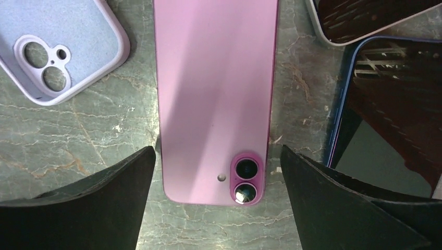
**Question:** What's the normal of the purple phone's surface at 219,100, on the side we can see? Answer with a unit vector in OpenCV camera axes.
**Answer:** (-0.04, 0.28, -0.96)

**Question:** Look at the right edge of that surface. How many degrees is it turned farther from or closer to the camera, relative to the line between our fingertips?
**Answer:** Closer by 3°.

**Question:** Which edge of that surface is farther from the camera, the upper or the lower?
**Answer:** Lower.

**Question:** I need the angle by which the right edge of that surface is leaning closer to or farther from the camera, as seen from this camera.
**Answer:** Closer by 3°.

